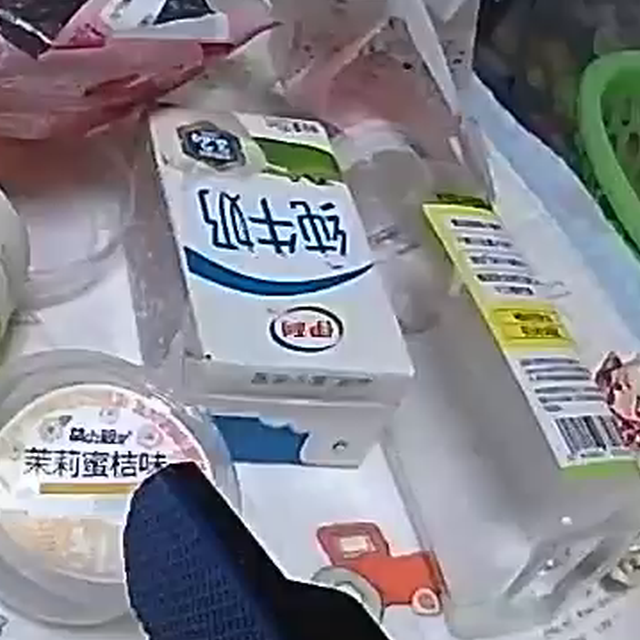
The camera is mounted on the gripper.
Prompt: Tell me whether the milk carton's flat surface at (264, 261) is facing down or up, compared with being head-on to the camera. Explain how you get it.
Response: Normal (right, down, forward): [0.36, -0.68, -0.64]
Result: up

